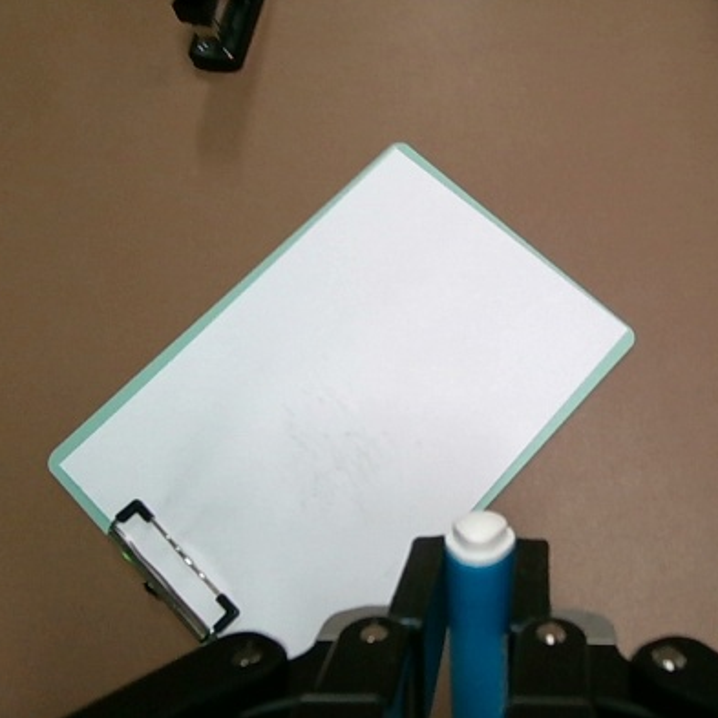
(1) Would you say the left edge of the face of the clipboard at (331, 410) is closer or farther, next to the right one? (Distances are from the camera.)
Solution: farther
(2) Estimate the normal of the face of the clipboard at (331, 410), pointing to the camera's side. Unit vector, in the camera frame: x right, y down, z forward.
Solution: [-0.23, -0.29, -0.93]
